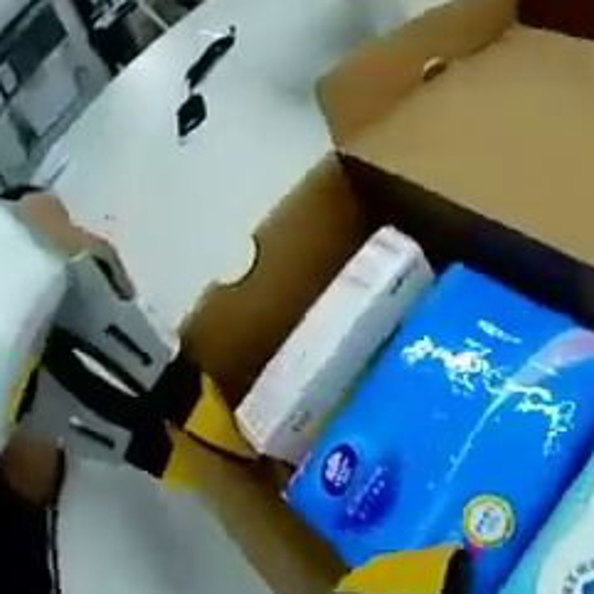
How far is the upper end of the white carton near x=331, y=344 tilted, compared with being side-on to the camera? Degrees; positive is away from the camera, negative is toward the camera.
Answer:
2
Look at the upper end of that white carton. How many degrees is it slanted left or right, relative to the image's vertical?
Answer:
Right by 37 degrees.
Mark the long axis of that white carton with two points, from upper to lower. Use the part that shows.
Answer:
x=415, y=242 and x=257, y=451
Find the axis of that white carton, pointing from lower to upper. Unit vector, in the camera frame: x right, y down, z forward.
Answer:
[0.65, -0.76, 0.06]
